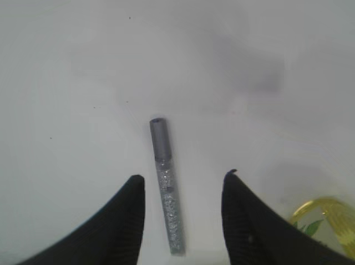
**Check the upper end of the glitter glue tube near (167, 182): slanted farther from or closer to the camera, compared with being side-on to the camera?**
Closer to the camera

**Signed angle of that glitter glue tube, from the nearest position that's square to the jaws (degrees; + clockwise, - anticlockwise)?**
-8

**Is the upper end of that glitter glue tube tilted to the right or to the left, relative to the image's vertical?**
To the left

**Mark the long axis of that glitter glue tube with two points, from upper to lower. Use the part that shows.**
(157, 118) and (178, 255)

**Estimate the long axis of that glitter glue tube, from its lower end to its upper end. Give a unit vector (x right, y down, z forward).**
[-0.12, -0.92, -0.36]

